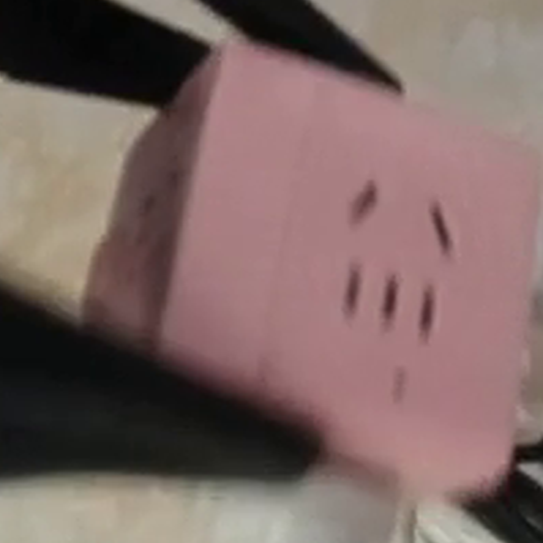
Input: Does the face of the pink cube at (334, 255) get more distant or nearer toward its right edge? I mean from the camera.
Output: More distant.
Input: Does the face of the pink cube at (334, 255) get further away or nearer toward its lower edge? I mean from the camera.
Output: Nearer.
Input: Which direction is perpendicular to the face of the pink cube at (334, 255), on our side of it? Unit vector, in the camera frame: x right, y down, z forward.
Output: (0.32, -0.30, -0.90)
